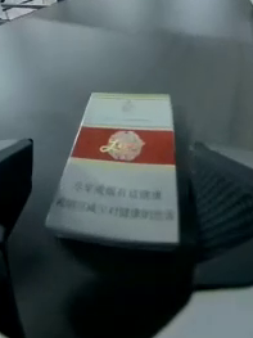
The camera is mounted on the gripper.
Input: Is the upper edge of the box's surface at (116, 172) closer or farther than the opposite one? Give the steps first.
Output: Normal (right, down, forward): (-0.02, -0.47, -0.88)
Result: farther
